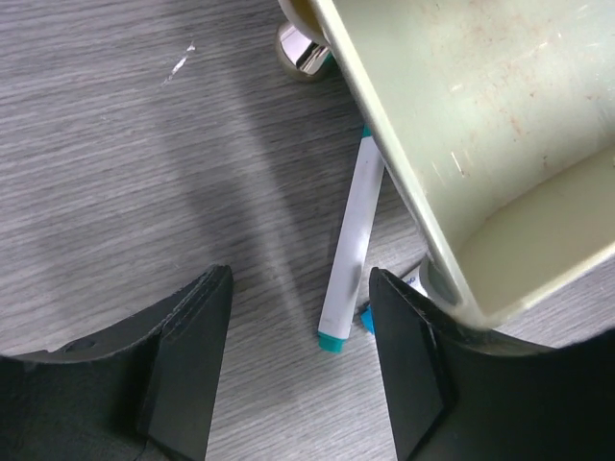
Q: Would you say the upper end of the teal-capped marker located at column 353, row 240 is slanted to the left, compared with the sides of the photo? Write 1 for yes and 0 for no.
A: 0
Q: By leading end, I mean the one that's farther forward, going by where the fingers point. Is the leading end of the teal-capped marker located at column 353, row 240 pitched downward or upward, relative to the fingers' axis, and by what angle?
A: Upward by 34°
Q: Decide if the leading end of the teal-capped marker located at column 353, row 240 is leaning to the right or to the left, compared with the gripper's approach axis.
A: To the right
